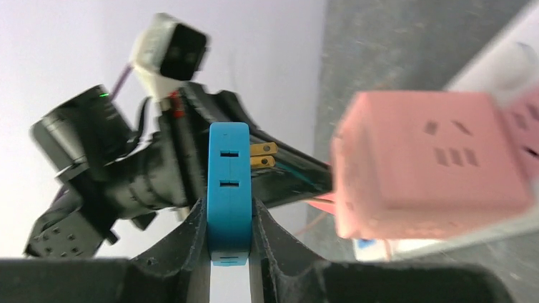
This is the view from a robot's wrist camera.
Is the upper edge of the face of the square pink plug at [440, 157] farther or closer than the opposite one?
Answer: Farther
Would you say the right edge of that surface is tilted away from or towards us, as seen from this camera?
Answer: Away
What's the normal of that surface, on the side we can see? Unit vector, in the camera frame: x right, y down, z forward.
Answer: [0.10, -0.38, -0.92]
